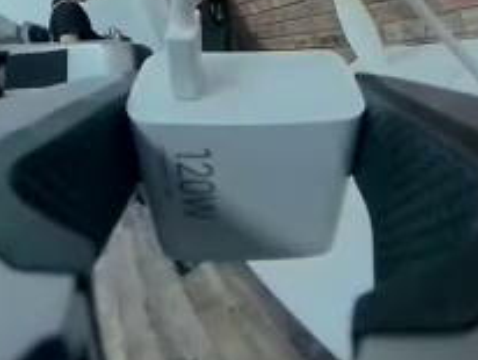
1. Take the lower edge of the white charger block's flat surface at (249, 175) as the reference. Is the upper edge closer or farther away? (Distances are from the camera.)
Closer
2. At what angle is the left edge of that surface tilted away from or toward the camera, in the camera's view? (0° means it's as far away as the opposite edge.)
2° toward the camera
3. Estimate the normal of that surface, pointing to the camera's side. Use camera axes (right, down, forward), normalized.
(0.00, 0.81, -0.59)
